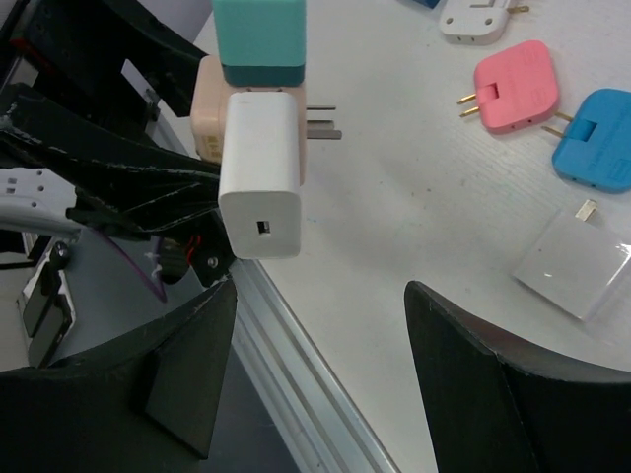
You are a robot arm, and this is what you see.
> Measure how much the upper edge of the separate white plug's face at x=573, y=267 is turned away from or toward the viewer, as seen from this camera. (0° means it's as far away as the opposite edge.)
away by 5°
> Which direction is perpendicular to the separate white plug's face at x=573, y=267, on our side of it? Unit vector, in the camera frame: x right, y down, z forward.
(-0.59, -0.15, -0.79)
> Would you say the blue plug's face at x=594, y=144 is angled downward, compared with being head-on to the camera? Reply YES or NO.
NO
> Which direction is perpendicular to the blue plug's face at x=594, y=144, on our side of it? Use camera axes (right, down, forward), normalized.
(-0.61, -0.16, -0.78)
